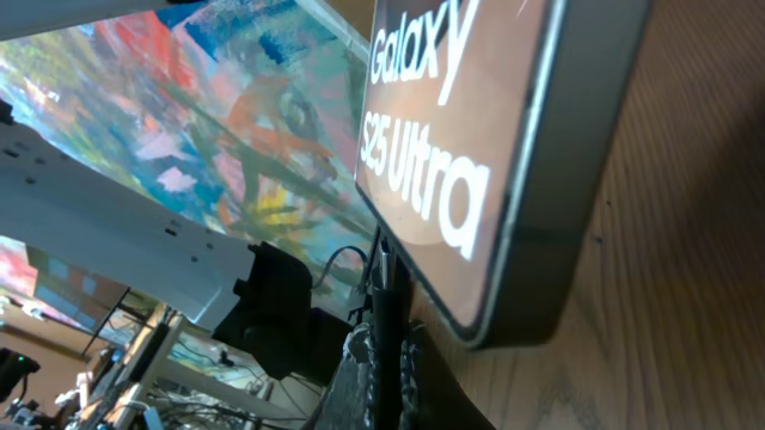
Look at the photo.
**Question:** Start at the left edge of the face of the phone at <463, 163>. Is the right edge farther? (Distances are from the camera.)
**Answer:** No.

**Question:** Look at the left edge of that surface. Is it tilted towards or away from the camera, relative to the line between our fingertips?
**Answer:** Away.

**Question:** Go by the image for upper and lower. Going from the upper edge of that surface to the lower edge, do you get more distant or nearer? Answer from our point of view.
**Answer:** Nearer.

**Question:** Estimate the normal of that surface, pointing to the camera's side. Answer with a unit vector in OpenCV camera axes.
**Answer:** (-0.96, -0.10, -0.26)

